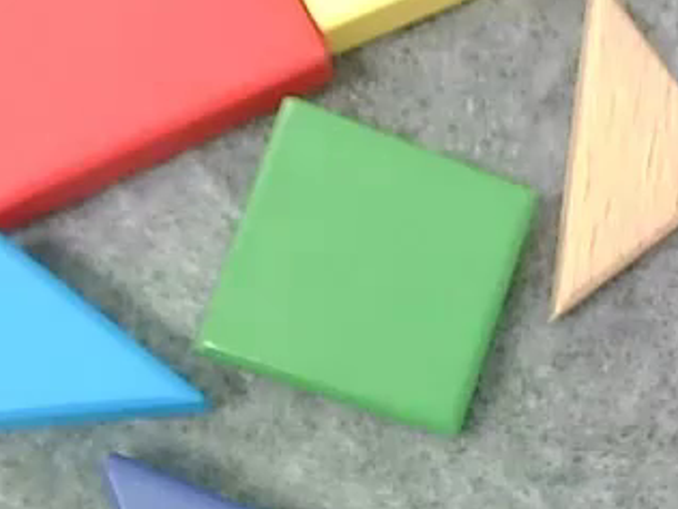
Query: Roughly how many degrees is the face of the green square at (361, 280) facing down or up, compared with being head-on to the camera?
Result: Up by 13 degrees
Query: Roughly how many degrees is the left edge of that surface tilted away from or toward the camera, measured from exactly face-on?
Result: Away from the camera by 2 degrees
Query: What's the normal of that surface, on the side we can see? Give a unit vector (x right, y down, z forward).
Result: [-0.06, -0.24, -0.97]
